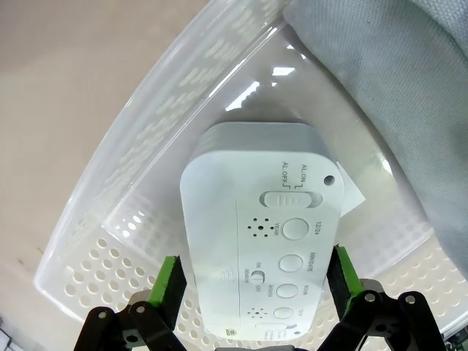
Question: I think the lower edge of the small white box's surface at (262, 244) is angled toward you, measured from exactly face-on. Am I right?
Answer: no

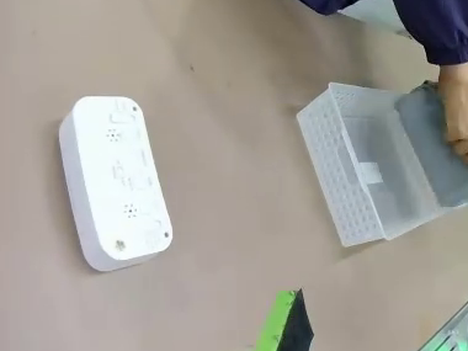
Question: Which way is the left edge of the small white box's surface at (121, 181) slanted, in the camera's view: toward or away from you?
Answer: toward

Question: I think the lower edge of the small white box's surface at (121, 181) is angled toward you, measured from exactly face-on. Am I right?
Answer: yes

